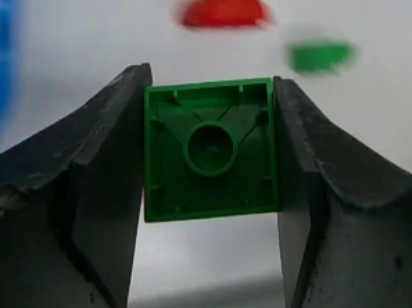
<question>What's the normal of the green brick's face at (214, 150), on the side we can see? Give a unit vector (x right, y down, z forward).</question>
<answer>x=-0.02, y=-0.08, z=-1.00</answer>
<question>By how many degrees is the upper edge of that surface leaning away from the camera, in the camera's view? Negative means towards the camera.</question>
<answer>5</answer>
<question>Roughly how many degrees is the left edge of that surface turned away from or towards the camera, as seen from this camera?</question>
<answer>0 degrees</answer>
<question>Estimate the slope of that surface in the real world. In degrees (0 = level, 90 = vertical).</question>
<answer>36 degrees</answer>
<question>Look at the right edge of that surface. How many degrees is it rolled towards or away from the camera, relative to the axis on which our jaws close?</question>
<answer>2 degrees away from the camera</answer>
